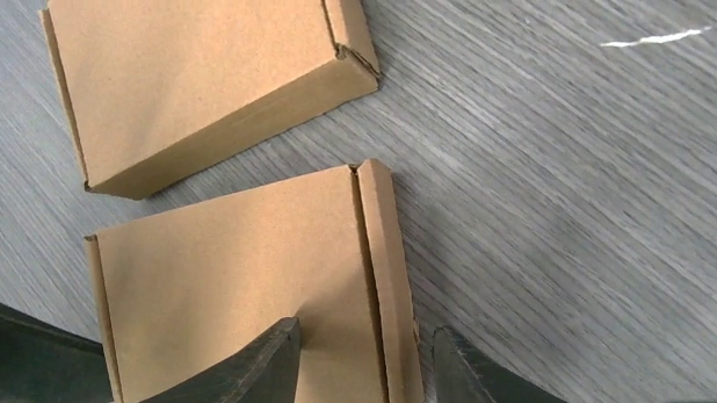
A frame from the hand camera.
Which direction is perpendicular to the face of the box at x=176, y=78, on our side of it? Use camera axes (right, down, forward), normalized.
x=-0.45, y=-0.06, z=-0.89
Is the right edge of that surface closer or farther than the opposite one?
closer
